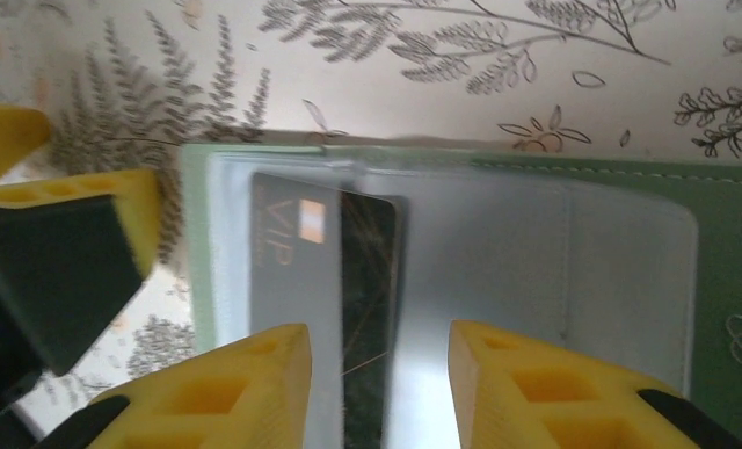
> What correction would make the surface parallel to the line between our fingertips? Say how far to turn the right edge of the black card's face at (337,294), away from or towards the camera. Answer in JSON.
{"turn": "away", "degrees": 32}
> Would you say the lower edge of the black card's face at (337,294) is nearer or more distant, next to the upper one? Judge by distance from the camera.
more distant
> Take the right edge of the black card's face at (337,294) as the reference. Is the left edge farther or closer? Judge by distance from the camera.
farther
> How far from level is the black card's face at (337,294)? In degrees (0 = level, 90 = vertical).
1°
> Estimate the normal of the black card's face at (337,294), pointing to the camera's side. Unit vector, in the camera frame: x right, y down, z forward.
(-0.54, 0.15, -0.83)
